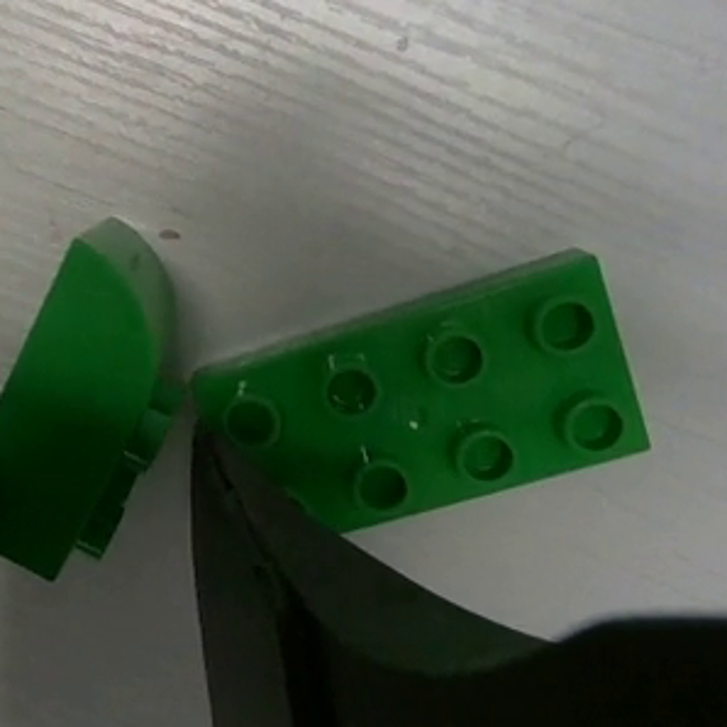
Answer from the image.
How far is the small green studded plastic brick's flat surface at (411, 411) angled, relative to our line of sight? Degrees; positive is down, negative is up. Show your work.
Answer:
Normal (right, down, forward): x=0.07, y=0.23, z=-0.97
Result: 16
